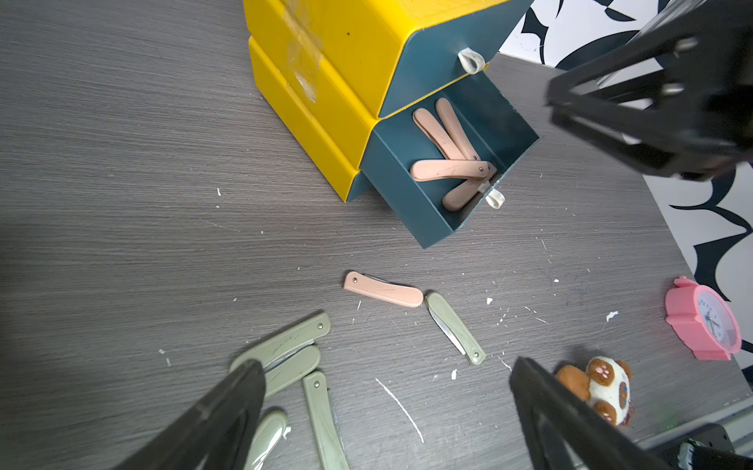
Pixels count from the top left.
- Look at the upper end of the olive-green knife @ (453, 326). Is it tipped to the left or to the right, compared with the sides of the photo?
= Left.
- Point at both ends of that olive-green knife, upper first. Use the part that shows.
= (428, 293) and (481, 363)
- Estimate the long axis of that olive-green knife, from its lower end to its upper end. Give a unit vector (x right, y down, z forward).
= [-0.63, -0.78, 0.07]
